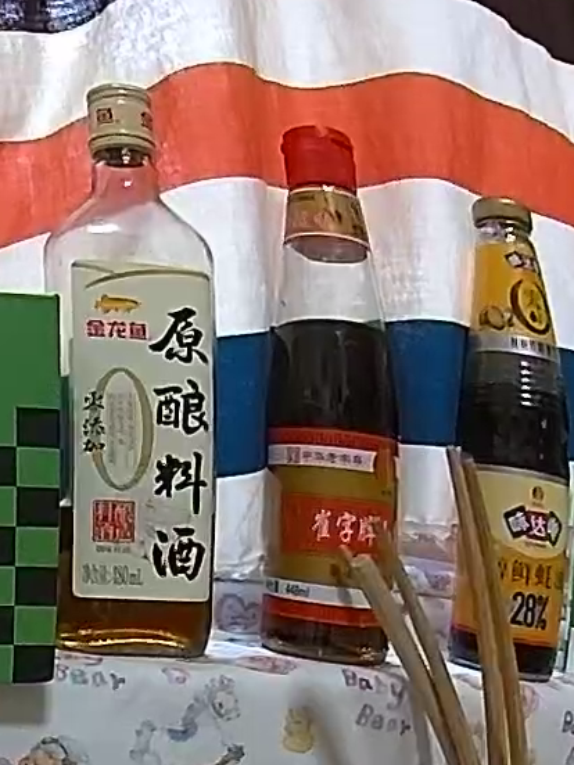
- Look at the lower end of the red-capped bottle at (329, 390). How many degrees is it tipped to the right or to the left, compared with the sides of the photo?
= 1 degree to the left.
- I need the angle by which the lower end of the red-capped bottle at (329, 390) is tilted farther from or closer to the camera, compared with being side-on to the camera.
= 16 degrees closer to the camera.
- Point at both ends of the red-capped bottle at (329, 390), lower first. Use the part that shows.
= (311, 656) and (317, 127)
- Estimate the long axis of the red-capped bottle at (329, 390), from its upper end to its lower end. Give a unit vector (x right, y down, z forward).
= (-0.06, 0.96, -0.26)
